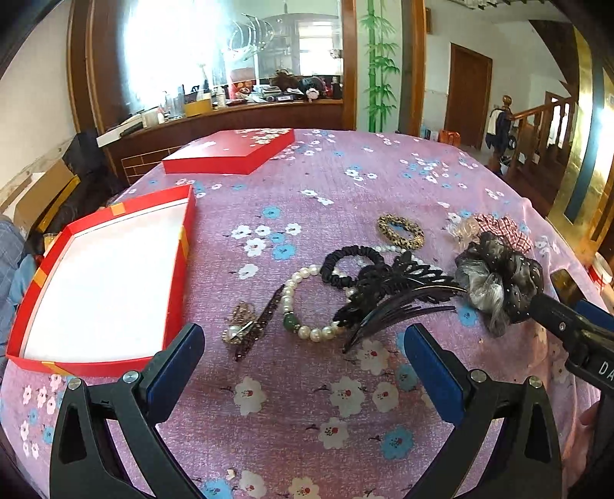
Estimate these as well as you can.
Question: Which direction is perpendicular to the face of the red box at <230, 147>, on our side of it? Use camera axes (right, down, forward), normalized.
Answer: (-0.02, -0.75, -0.66)

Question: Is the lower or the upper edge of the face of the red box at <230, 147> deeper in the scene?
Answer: upper

